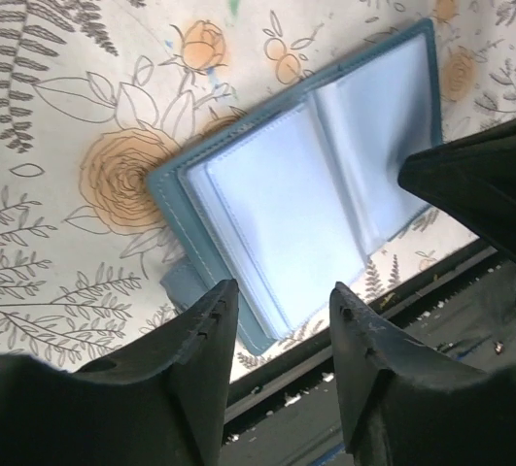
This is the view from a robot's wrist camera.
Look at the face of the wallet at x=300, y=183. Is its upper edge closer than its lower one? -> Yes.
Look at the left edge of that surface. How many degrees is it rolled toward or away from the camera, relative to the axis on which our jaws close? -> Toward by 34 degrees.
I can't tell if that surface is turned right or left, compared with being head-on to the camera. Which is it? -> Right.
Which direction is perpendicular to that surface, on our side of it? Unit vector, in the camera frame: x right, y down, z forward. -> (0.50, 0.25, -0.83)
